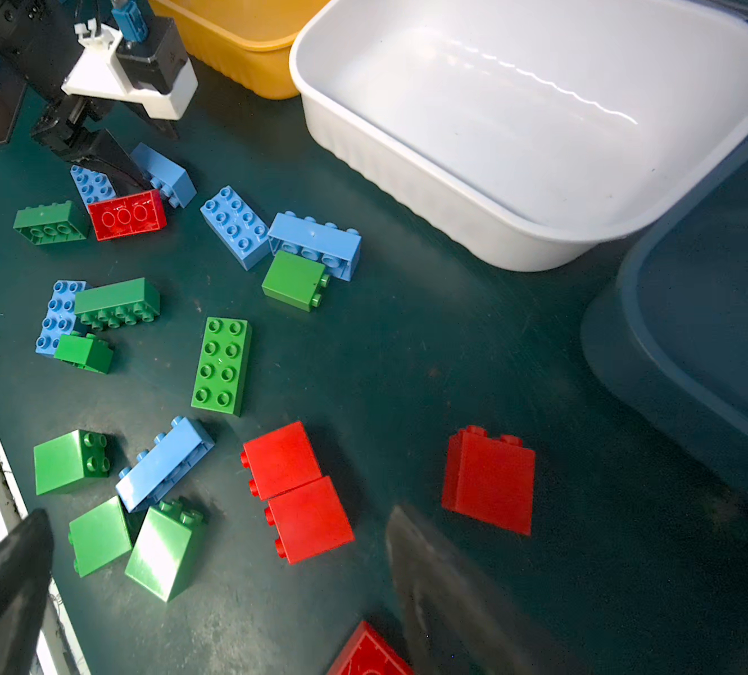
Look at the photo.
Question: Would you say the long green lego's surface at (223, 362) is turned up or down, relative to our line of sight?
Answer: up

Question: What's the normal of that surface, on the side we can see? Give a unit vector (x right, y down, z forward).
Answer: x=0.09, y=-0.31, z=-0.95

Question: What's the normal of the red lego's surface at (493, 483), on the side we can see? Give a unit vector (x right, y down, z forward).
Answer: x=0.05, y=-0.28, z=-0.96

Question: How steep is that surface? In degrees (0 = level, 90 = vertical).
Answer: 2 degrees

